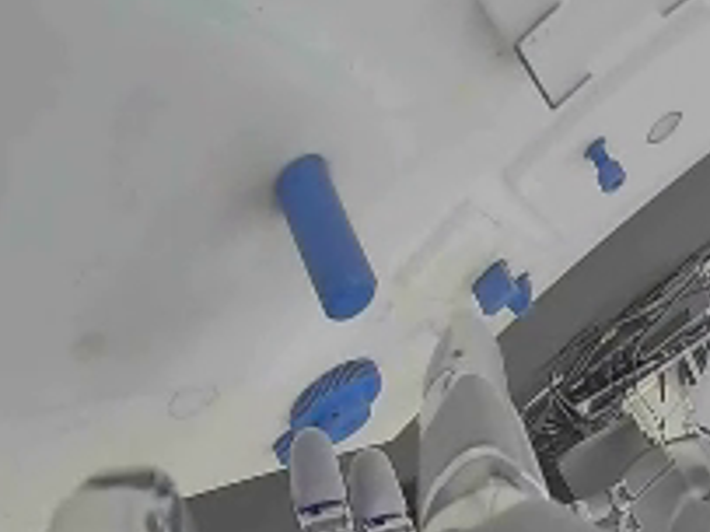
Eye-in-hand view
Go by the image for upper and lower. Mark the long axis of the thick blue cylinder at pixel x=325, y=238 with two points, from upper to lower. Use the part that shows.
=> x=291, y=162 and x=358, y=311
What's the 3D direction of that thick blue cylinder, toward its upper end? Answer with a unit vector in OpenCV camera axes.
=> (-0.41, -0.70, 0.59)
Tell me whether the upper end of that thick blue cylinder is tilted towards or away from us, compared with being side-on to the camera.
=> away
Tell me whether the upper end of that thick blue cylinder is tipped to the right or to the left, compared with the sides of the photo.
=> left
